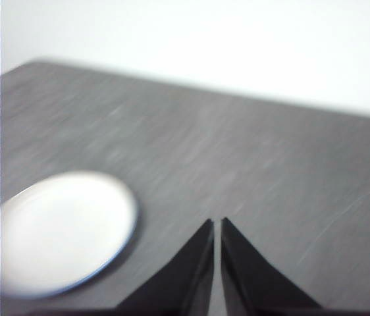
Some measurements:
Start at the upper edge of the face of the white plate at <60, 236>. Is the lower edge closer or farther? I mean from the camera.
Closer.
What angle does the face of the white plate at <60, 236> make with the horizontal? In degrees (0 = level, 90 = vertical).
1°.
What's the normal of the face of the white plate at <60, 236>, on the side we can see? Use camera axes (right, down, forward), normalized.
x=-0.04, y=-0.75, z=-0.66
